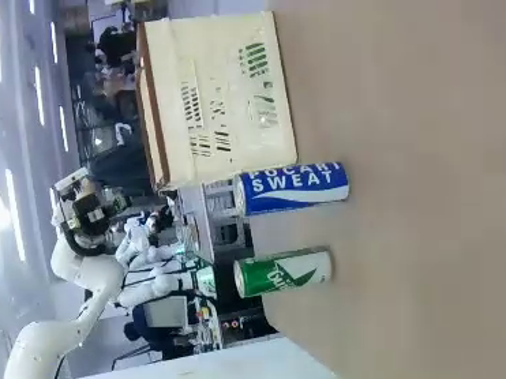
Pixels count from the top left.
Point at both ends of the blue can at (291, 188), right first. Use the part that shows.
(348, 179) and (235, 198)
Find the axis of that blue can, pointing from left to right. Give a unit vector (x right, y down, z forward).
x=0.96, y=-0.18, z=0.22
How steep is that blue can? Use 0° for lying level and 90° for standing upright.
87°.
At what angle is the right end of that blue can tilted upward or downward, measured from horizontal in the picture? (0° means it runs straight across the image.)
Upward by 10°.
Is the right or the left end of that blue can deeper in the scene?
The right end.
